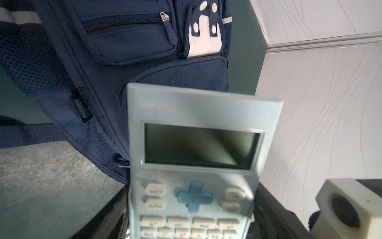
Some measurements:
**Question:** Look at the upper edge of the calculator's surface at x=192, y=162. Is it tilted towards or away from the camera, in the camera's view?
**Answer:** towards the camera

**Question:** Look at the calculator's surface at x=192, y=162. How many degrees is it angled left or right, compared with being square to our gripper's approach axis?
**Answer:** 1 degree right

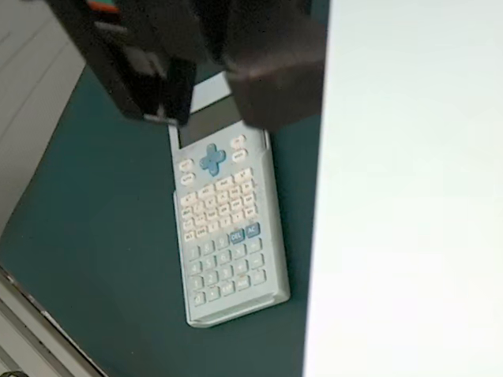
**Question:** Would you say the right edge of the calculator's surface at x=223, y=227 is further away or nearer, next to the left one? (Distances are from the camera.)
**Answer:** nearer

